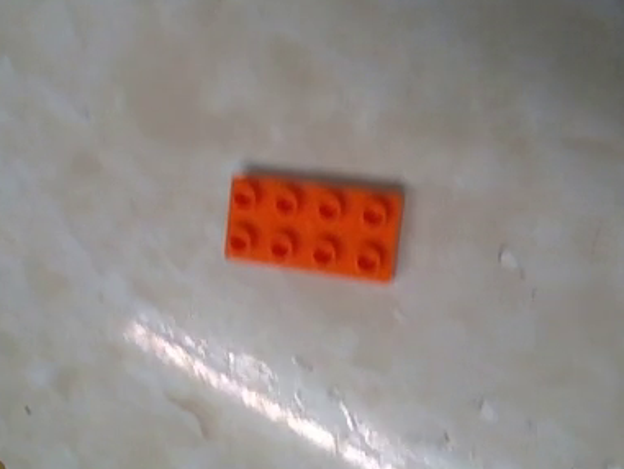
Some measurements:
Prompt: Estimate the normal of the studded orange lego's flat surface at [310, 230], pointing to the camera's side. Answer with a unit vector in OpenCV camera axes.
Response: [-0.27, -0.01, -0.96]

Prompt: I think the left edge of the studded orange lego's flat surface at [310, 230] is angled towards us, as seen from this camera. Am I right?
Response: No.

